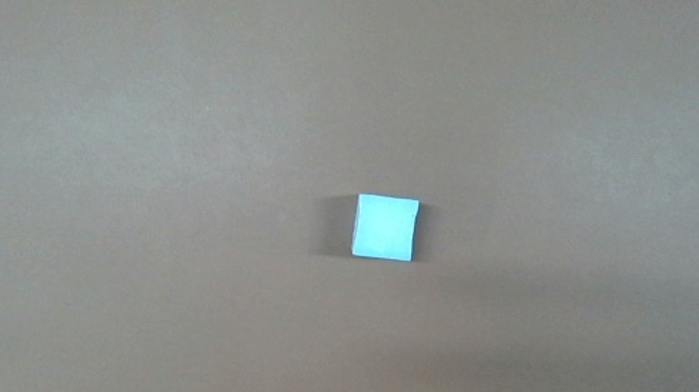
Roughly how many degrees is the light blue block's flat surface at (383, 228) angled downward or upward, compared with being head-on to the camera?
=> 3° upward
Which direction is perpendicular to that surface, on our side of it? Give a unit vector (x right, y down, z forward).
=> x=-0.04, y=-0.11, z=-0.99
